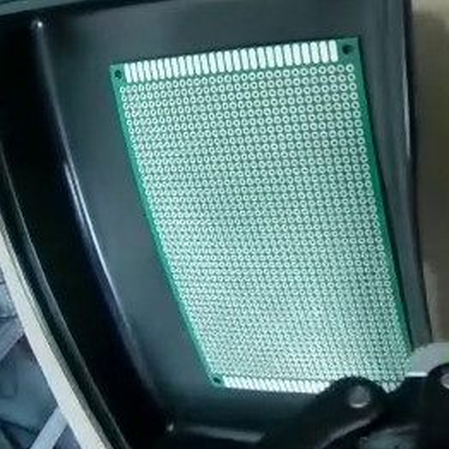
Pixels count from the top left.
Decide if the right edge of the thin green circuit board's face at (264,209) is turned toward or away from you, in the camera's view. toward
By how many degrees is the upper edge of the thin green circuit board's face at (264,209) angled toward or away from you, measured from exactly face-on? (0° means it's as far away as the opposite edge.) toward by 30°
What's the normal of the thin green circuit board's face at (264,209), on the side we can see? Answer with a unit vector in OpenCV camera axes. x=-0.40, y=0.49, z=-0.77
